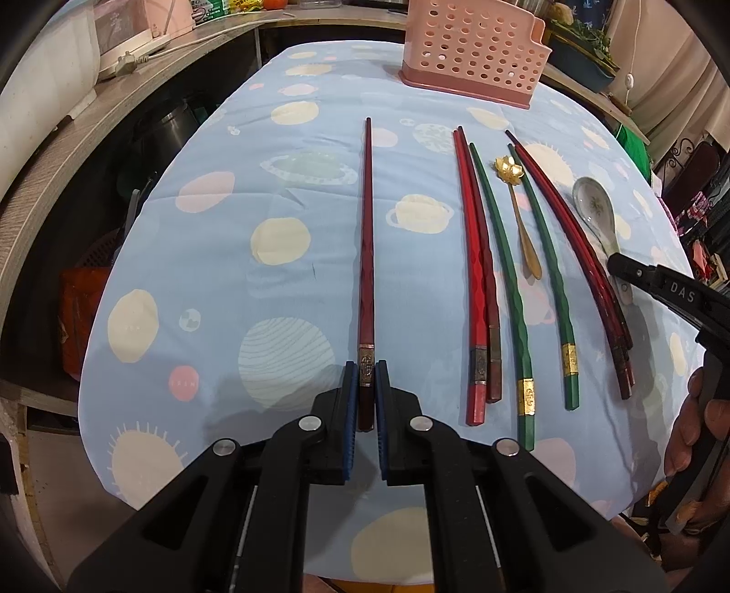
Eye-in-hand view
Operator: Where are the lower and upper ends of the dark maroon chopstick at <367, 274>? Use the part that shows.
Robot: <365, 431> and <368, 117>
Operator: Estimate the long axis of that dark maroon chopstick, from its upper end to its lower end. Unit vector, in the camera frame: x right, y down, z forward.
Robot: [-0.01, 0.91, -0.42]
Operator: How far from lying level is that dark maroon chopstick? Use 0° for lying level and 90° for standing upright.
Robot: 0°
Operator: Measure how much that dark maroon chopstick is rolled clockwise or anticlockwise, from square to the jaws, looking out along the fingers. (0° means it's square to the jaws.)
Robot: 1° clockwise
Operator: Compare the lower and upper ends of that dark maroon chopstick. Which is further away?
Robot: Upper
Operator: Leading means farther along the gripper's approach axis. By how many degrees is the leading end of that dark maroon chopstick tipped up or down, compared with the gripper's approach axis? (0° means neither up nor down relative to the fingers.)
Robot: 50° up
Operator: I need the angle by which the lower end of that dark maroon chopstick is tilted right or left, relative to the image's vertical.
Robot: 0°
